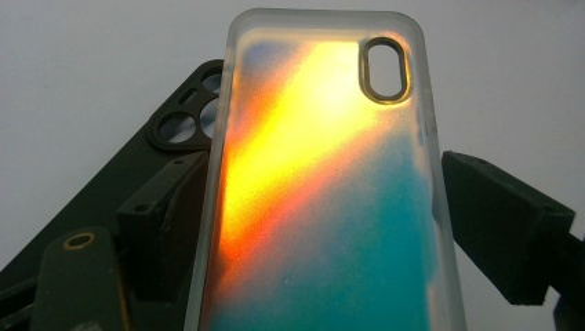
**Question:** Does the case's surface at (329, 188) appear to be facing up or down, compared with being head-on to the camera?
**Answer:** up

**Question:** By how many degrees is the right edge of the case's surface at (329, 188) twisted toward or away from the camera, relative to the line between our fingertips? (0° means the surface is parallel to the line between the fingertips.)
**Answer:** toward the camera by 3 degrees

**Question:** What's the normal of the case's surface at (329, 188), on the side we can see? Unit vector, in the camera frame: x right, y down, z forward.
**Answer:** (-0.06, -0.31, -0.95)

